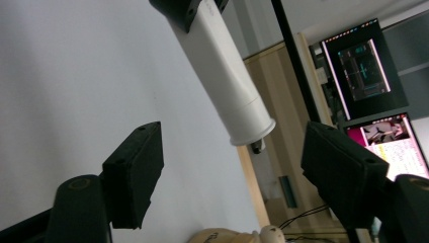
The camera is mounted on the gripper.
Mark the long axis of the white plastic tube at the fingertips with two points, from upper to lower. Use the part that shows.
(191, 7) and (257, 140)

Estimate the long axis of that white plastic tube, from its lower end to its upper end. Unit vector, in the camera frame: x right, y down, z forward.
x=-0.46, y=-0.87, z=-0.18

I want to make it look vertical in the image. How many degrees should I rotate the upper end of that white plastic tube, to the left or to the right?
turn it 26 degrees to the right

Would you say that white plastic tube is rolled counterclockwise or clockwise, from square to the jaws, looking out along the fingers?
counterclockwise

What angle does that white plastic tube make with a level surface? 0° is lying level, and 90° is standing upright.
3 degrees

